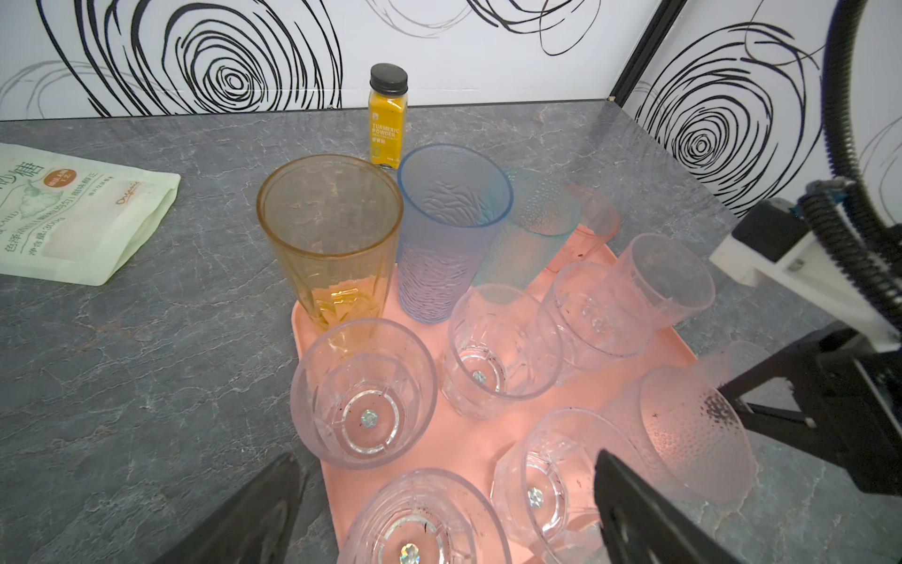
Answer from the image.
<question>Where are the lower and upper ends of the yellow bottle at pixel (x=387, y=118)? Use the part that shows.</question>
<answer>(x=386, y=167) and (x=389, y=63)</answer>
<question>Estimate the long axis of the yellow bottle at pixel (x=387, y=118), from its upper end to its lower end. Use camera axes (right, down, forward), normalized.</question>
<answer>x=-0.18, y=0.62, z=0.76</answer>
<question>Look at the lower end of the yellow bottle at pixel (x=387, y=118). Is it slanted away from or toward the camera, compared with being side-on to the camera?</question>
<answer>Away.</answer>
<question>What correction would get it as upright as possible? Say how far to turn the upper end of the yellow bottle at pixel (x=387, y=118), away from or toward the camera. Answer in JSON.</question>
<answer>{"turn": "toward", "degrees": 4}</answer>
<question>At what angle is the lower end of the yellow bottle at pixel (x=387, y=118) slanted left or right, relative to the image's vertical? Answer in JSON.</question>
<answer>{"direction": "left", "degrees": 1}</answer>
